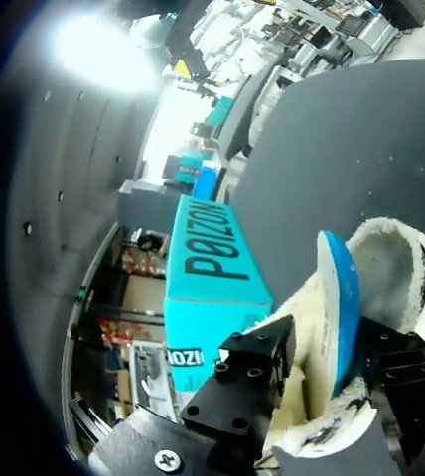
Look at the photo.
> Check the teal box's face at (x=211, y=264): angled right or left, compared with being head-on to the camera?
right
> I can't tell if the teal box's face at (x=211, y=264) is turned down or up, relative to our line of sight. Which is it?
up
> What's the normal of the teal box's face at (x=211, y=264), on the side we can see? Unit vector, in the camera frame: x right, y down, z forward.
[0.23, -0.86, -0.46]
